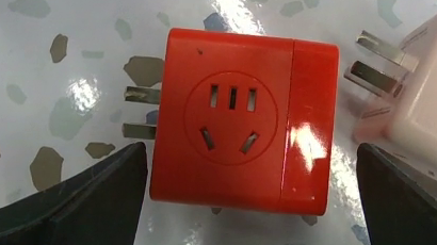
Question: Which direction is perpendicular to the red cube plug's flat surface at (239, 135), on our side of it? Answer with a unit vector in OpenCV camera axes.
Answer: x=-0.07, y=-0.06, z=-1.00

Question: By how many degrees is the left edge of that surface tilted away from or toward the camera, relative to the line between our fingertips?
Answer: 1° toward the camera

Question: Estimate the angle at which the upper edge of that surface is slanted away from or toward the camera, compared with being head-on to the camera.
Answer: 1° away from the camera

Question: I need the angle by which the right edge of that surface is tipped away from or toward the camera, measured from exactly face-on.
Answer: 1° toward the camera

